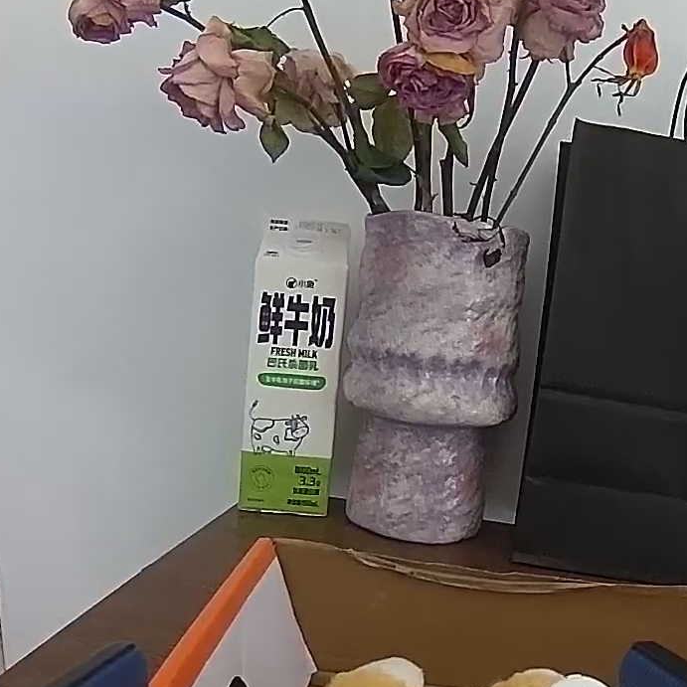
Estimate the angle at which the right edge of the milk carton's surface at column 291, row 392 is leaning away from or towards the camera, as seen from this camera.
5 degrees towards

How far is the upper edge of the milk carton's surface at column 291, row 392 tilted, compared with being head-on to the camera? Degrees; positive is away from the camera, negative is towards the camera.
-7

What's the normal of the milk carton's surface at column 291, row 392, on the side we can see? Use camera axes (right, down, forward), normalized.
x=-0.01, y=0.06, z=-1.00

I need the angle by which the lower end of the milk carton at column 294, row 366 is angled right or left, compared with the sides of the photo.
5 degrees left

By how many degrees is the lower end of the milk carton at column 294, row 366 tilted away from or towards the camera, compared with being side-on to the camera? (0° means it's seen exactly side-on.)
5 degrees away

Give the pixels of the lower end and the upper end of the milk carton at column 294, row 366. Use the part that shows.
column 283, row 512 and column 307, row 220

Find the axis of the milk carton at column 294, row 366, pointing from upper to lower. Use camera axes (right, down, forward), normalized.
x=-0.09, y=0.99, z=0.05

